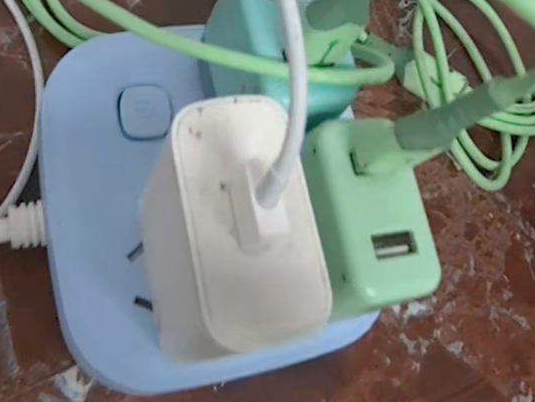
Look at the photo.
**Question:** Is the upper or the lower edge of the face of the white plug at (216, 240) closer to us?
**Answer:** lower

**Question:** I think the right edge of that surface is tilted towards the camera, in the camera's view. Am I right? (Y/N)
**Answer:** N

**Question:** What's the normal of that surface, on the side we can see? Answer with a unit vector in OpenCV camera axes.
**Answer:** (0.30, -0.23, -0.93)

